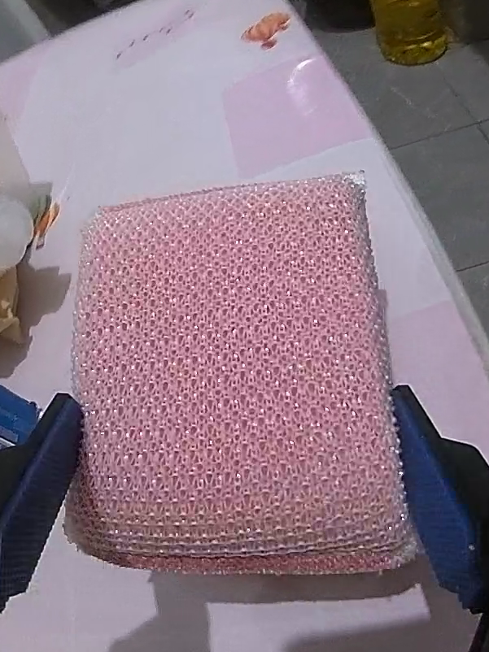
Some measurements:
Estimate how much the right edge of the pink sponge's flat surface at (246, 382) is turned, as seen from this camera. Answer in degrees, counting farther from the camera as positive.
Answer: -8
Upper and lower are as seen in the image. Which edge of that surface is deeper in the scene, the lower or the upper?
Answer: Upper.
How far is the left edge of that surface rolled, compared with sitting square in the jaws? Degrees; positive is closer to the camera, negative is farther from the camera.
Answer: -10
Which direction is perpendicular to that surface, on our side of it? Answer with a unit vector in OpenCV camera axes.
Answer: (-0.14, -0.36, -0.92)
